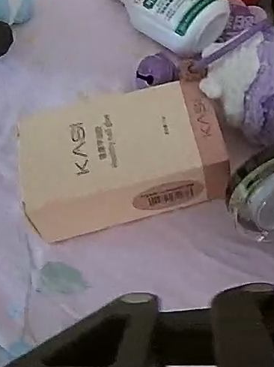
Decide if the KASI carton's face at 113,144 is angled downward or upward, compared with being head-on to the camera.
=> up
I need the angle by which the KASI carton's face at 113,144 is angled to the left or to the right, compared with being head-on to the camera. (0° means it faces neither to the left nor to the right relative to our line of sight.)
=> left by 14°
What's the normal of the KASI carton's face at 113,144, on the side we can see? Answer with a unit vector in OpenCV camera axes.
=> [-0.18, -0.49, -0.86]
